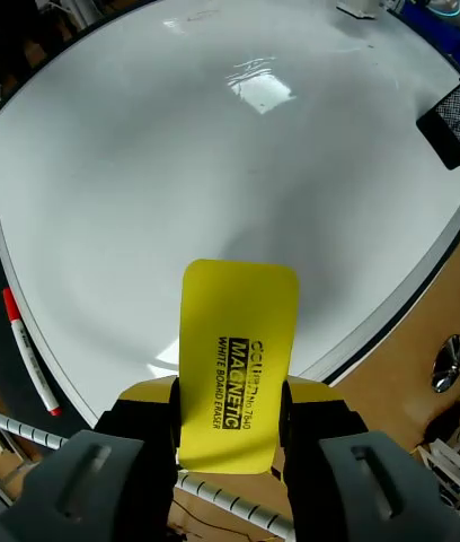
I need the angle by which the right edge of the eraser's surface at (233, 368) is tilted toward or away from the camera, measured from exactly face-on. away by 2 degrees
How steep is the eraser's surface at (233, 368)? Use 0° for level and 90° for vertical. 3 degrees
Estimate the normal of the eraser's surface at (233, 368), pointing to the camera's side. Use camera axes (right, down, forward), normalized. (0.02, -0.07, -1.00)
